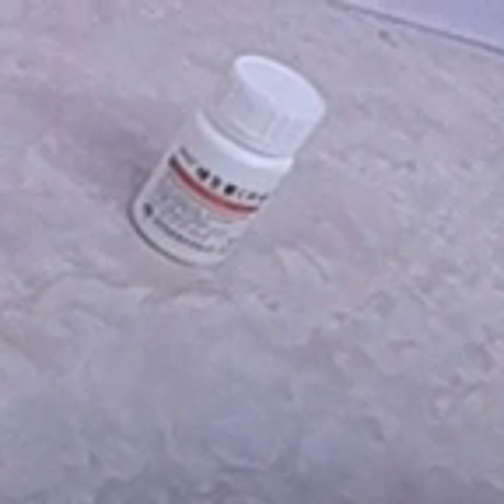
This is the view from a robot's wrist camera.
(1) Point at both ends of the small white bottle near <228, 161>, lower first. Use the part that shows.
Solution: <165, 252> and <292, 70>
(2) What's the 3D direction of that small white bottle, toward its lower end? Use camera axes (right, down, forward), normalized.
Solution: [-0.52, 0.75, 0.41]
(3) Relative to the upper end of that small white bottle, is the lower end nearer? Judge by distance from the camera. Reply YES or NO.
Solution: NO
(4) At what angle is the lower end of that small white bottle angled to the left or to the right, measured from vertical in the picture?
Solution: to the left by 35 deg
